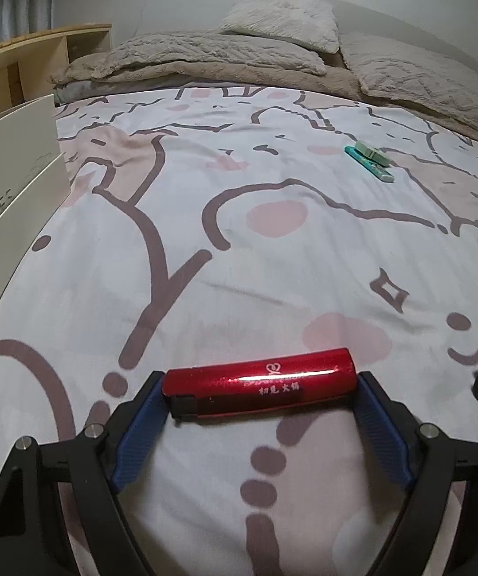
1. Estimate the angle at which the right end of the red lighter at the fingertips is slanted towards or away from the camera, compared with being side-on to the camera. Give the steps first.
Ends: right 355,368; left 162,398
Axis, left to right (right, down, forward): [0.99, -0.14, 0.00]
Result: 1° away from the camera
